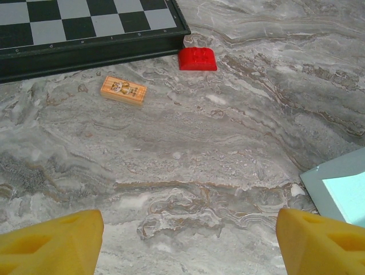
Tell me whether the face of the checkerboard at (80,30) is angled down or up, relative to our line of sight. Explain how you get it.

Normal (right, down, forward): [0.16, -0.38, -0.91]
Result: Up

